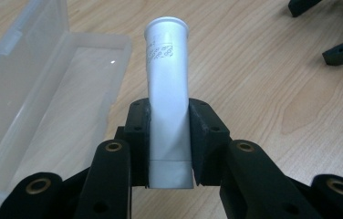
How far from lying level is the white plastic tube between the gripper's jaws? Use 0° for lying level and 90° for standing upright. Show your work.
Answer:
Ends: upper (169,17); lower (169,188)
Axis, lower to upper (right, down, forward): x=0.00, y=-0.97, z=0.26
Up: x=-0.01, y=-0.47, z=-0.88
Result: 13°
